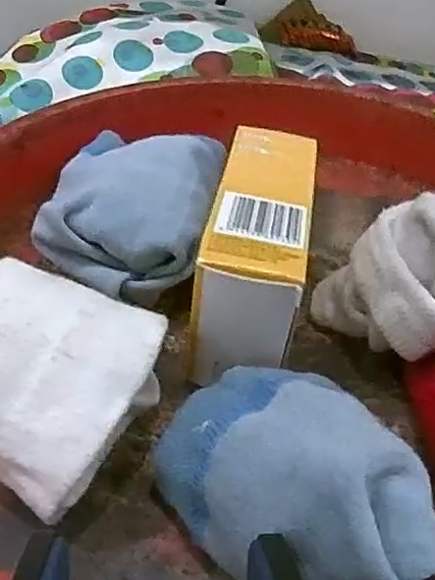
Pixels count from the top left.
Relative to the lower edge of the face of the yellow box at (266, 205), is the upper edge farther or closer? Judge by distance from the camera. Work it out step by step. Normal (right, down, forward): (0.10, -0.74, -0.67)
Result: Farther
